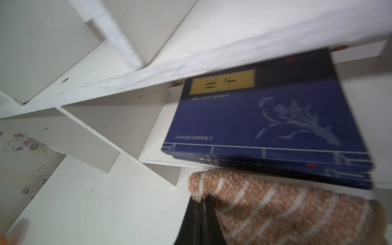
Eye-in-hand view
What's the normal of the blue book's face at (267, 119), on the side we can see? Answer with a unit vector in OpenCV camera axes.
x=-0.38, y=-0.57, z=-0.73
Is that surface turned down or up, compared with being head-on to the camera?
Up.
